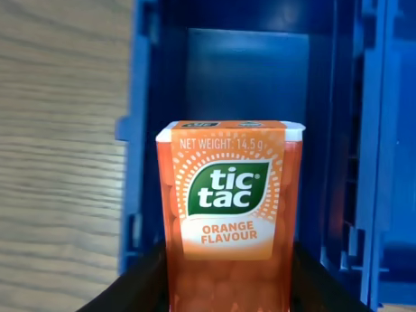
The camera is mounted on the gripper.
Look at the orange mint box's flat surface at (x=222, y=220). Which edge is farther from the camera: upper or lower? the lower edge
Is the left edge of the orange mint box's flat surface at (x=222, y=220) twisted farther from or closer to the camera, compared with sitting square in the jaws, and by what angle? closer to the camera by 2°
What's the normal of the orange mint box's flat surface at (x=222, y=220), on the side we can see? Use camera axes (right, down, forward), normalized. x=-0.04, y=0.20, z=-0.98
